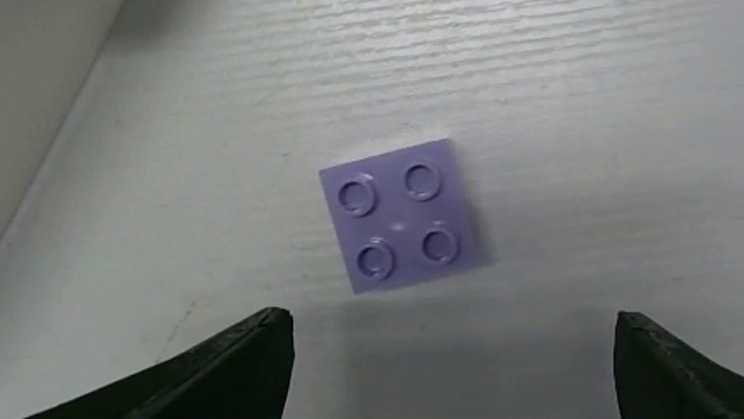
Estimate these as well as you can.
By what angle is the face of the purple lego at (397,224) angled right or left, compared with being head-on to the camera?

Left by 9 degrees.

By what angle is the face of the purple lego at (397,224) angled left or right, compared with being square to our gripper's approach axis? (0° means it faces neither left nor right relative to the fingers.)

Left by 3 degrees.

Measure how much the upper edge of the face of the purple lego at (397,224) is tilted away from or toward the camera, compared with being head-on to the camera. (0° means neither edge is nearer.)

Toward by 10 degrees.

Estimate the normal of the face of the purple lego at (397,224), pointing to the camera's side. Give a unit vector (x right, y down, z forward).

x=-0.19, y=0.15, z=-0.97

